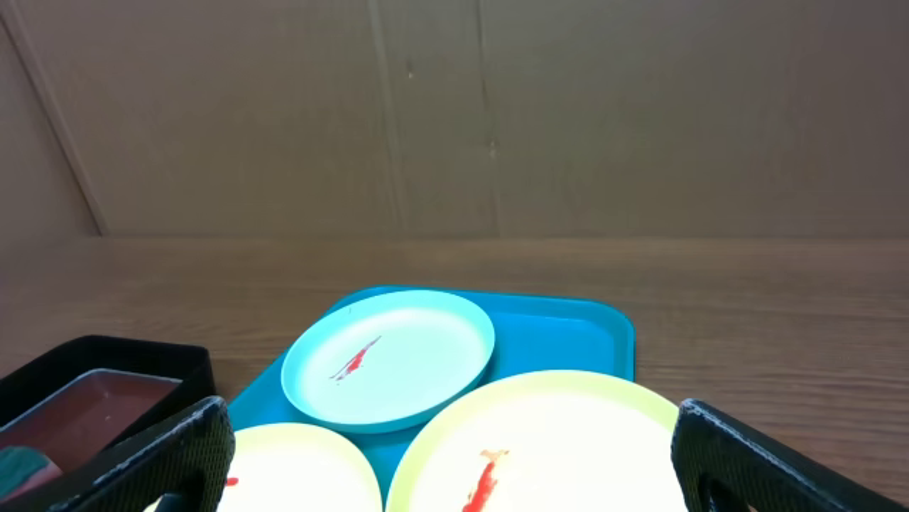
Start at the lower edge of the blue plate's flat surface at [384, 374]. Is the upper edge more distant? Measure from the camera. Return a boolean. true
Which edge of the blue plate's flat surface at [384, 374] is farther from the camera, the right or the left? the left edge
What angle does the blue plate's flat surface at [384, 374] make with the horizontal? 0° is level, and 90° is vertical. 1°
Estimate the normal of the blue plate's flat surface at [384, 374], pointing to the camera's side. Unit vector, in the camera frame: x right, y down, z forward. x=-0.12, y=-0.90, z=-0.42
